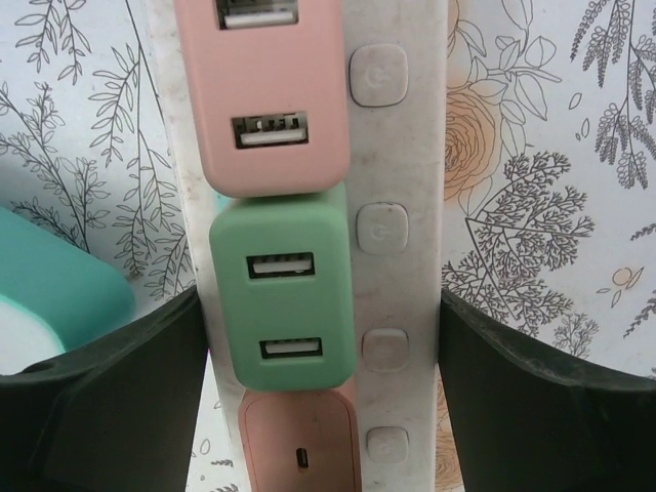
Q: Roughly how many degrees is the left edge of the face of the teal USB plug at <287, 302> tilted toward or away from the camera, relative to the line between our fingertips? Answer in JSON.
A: {"direction": "none", "degrees": 0}
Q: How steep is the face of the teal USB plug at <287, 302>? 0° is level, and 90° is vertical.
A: 2°
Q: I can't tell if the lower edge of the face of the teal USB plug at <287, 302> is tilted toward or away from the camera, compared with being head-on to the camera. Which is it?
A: away
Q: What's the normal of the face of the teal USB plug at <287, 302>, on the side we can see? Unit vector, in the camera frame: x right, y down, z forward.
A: (-0.01, 0.32, -0.95)
